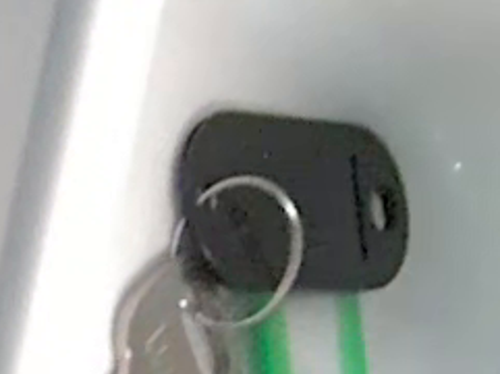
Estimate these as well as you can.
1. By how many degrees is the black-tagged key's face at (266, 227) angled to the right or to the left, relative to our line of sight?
right by 41°
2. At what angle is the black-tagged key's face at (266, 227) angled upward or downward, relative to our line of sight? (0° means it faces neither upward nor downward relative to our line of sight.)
up by 2°
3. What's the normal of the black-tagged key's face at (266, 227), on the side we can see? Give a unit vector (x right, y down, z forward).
x=0.65, y=-0.05, z=-0.76
